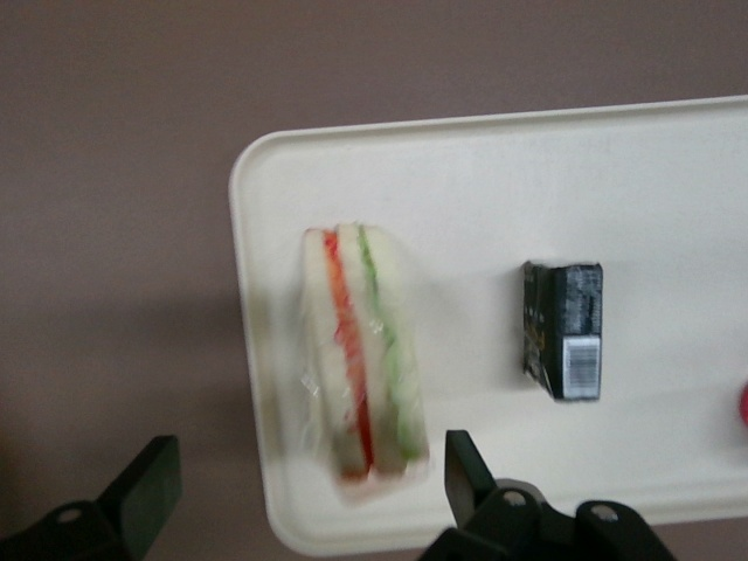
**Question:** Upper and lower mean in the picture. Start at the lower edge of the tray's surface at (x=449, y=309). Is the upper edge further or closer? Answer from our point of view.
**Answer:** Closer

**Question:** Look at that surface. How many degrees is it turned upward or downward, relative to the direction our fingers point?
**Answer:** 4 degrees upward

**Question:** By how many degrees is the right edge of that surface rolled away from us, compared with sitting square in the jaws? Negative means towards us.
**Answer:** 1

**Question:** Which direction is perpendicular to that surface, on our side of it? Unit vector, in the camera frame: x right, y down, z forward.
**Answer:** x=0.01, y=0.09, z=-1.00

